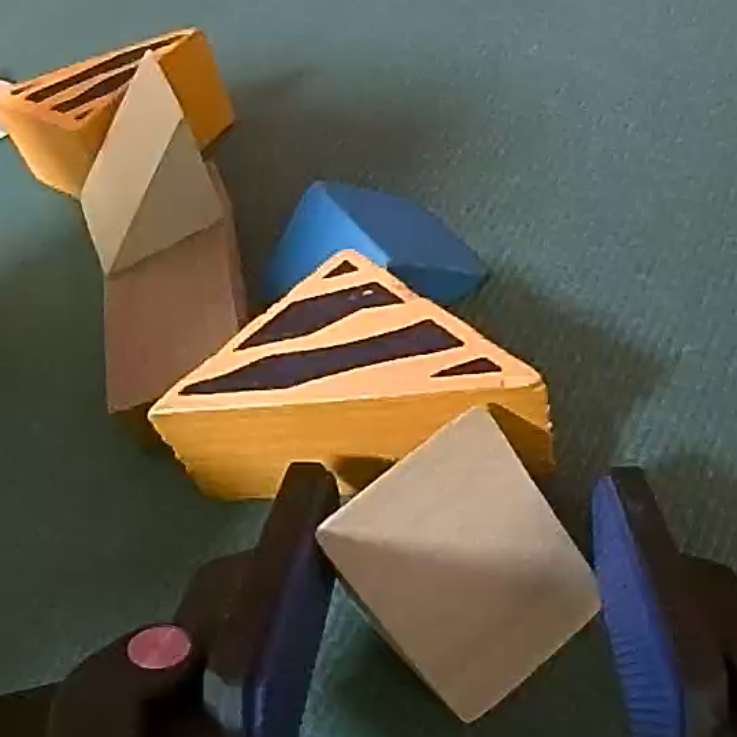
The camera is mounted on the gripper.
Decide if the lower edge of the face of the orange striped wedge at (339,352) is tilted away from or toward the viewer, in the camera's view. Toward
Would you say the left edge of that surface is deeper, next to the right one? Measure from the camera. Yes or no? Yes
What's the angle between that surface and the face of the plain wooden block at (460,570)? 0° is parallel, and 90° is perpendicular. 44 degrees
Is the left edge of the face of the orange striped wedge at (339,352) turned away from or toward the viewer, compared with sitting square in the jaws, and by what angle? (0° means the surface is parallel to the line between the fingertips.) Away by 8 degrees
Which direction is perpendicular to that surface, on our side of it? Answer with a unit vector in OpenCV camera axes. [-0.21, -0.55, -0.81]
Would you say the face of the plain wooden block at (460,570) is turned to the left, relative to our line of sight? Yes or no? No
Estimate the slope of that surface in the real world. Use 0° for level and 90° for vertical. 44 degrees
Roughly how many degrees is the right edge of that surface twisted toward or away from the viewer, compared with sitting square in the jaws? Away by 18 degrees
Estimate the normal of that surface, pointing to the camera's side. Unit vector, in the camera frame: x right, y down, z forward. [0.21, 0.04, -0.98]
